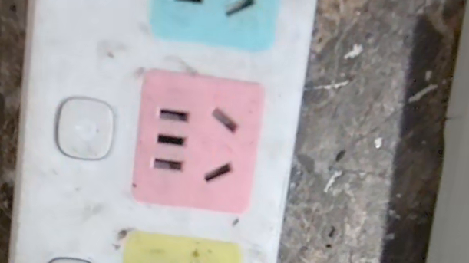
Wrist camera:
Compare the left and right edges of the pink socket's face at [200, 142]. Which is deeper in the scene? Right
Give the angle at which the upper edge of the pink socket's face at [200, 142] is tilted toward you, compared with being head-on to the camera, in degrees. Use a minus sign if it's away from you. -2
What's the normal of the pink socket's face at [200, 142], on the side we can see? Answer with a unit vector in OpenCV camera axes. (0.25, -0.05, -0.97)
